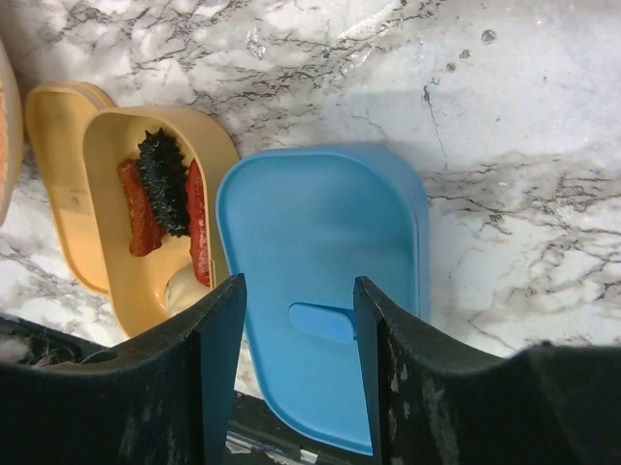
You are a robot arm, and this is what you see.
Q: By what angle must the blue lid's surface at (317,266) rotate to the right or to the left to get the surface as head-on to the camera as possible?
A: turn it 27° to the right
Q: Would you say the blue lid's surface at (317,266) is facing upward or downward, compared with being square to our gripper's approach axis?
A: upward
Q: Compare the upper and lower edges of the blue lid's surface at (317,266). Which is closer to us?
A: the upper edge
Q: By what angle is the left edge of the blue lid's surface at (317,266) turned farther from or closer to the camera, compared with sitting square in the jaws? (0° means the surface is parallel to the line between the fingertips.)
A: 24° farther from the camera
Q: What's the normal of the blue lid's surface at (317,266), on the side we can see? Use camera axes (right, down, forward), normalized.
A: [-0.42, 0.37, -0.83]
